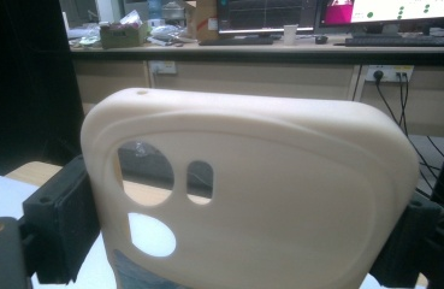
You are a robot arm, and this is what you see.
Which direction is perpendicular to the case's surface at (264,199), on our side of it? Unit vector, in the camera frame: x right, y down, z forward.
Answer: (-0.13, 0.36, -0.93)
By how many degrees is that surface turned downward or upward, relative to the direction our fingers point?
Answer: down by 4 degrees
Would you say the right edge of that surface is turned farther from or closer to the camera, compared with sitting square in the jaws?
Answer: closer
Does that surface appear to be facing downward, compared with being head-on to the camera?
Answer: yes
